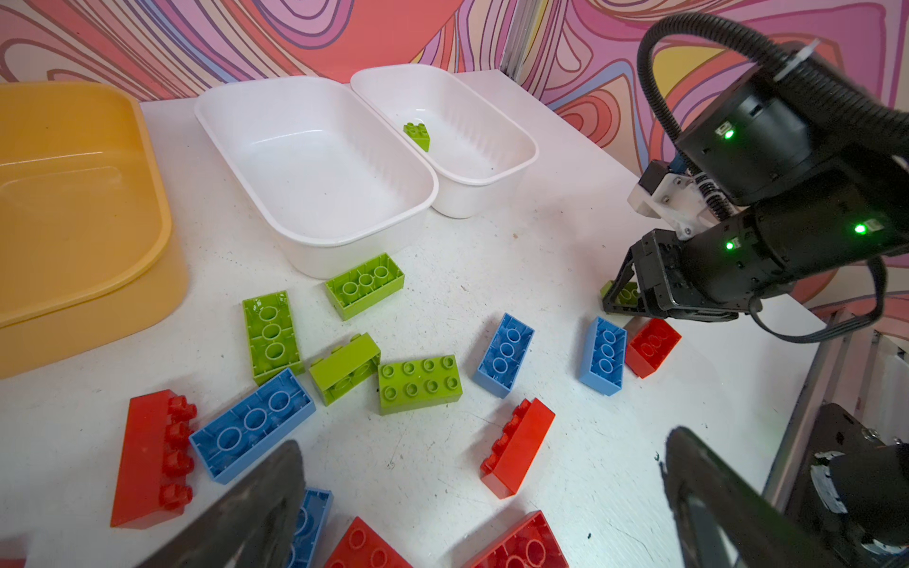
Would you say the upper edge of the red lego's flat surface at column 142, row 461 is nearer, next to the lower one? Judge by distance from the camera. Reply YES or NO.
NO
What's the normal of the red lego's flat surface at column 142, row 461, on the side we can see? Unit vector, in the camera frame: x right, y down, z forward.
x=0.20, y=-0.58, z=-0.79
